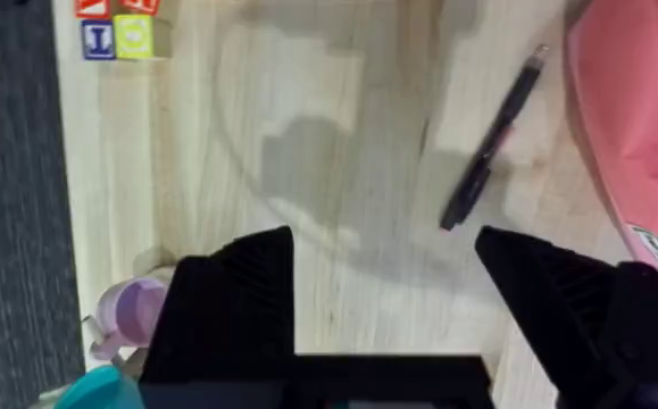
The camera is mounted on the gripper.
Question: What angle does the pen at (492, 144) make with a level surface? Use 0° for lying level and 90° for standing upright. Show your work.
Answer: Ends: upper (543, 45); lower (447, 230)
Axis, lower to upper (right, down, forward): x=0.35, y=-0.89, z=-0.30
Up: x=-0.12, y=0.26, z=-0.96
Result: 1°

